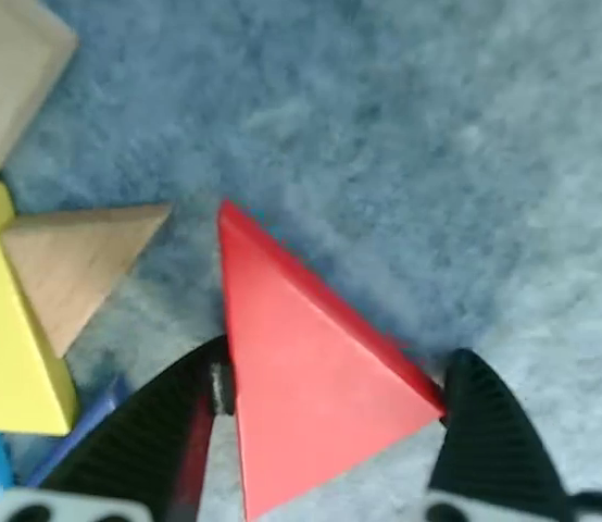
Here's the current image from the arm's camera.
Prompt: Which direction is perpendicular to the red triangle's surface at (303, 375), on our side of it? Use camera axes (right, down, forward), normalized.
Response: [-0.10, 0.45, -0.89]

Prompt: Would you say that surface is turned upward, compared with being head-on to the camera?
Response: No.

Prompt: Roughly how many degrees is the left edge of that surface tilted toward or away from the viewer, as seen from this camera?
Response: Away by 7 degrees.

